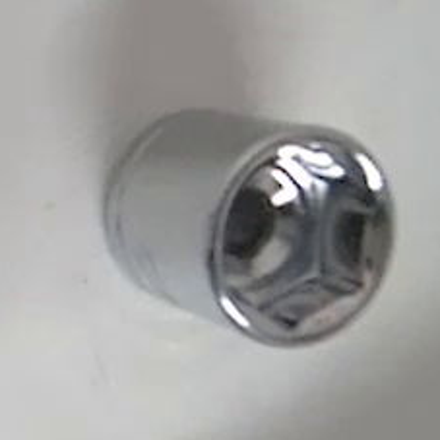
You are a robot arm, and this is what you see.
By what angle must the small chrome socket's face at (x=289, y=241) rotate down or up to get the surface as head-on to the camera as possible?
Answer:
Turn it 8 deg up
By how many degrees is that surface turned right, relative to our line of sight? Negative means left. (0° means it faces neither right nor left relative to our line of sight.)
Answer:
27
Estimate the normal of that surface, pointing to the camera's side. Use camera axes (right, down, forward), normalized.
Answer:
[0.41, 0.11, -0.91]
